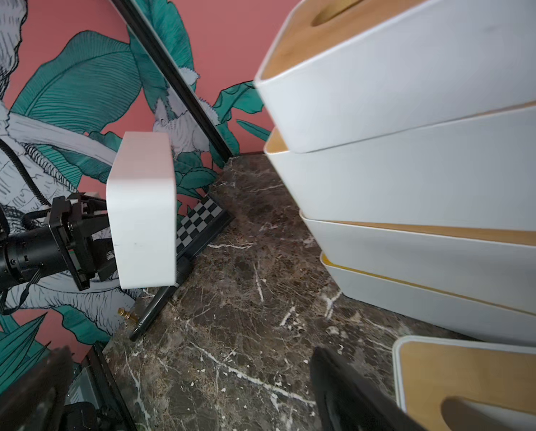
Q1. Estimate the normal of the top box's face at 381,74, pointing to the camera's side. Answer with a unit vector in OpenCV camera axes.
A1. [-0.37, 0.81, -0.45]

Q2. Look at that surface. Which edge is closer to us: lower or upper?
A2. Upper.

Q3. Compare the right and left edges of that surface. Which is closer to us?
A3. Right.

